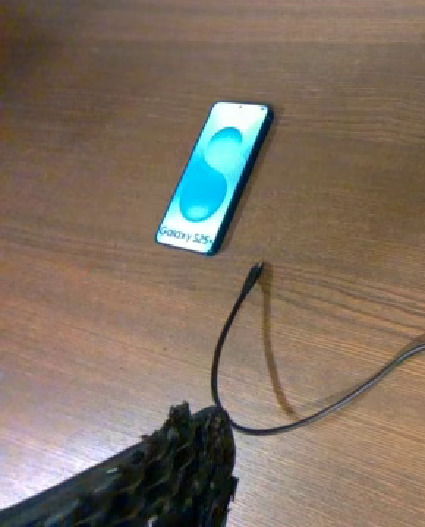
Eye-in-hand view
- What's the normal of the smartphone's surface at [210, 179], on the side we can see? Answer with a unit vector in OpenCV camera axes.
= (-0.67, -0.29, -0.69)
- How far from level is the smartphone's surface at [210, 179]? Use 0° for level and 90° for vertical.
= 1°
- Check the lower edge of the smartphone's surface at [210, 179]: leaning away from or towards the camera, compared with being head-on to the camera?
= Towards the camera
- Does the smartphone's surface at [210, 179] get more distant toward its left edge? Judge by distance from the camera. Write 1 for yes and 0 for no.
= 1
